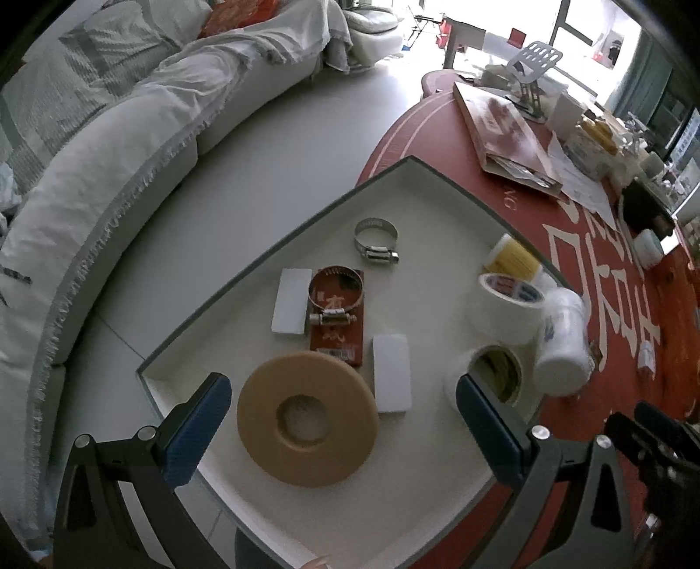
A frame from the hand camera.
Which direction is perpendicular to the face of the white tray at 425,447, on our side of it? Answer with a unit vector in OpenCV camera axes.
x=0.03, y=-0.44, z=-0.90
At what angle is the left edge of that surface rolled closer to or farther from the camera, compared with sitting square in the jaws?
Farther from the camera by 1°
